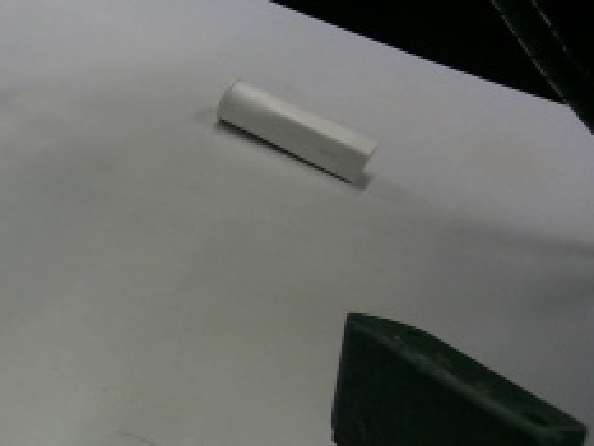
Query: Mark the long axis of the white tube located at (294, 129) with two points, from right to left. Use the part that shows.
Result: (369, 163) and (223, 97)
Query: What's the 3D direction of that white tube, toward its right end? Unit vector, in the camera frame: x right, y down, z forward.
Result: [0.87, 0.48, -0.08]
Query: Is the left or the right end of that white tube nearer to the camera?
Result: right
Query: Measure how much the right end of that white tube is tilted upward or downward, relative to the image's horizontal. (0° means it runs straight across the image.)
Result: down by 24°
